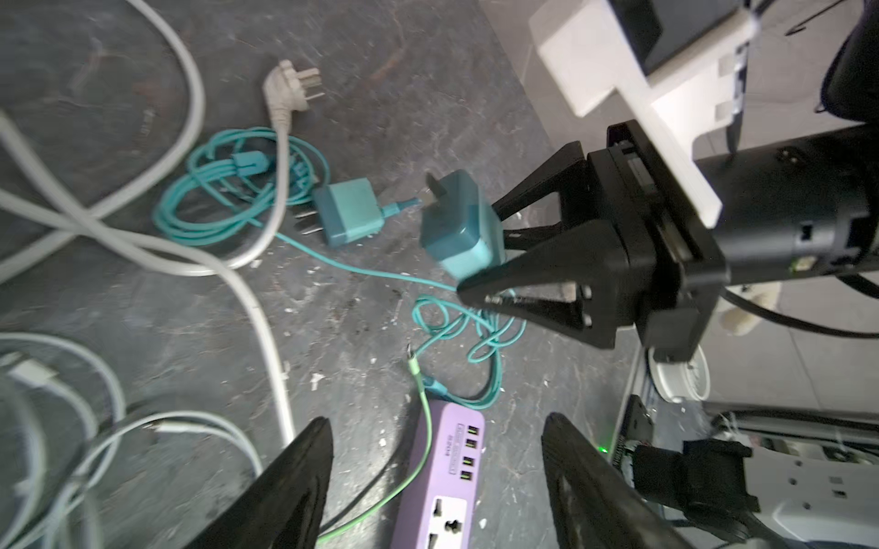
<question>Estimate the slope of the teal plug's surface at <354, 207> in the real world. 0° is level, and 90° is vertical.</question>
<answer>9 degrees</answer>
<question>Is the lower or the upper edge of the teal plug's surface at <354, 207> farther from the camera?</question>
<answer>the upper edge</answer>
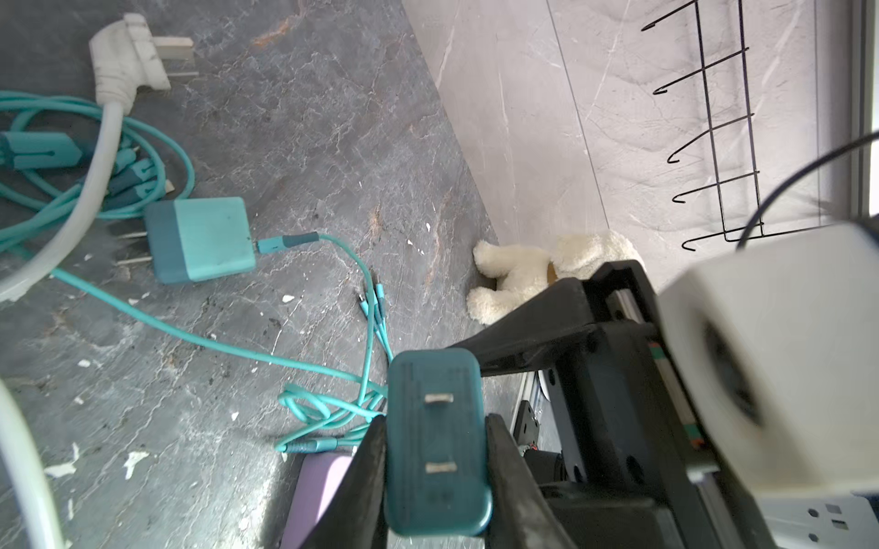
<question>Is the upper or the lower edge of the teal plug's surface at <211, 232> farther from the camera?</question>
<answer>the upper edge</answer>
